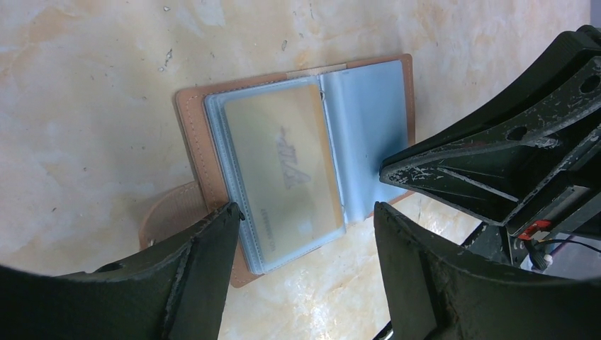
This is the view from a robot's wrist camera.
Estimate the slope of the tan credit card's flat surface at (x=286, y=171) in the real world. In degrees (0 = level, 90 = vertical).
2 degrees

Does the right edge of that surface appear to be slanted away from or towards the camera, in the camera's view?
away

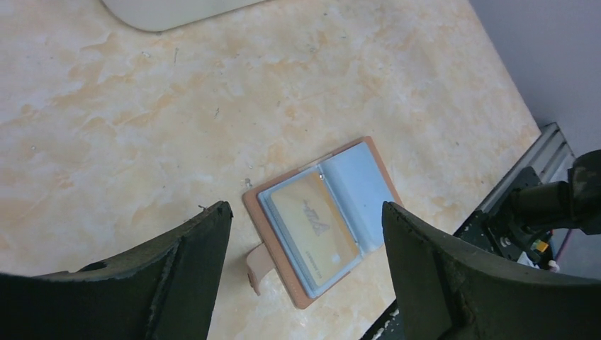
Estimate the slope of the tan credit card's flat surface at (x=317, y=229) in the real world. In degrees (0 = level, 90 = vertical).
1 degree

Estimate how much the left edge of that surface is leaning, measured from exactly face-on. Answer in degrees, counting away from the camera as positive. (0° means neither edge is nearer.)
-31

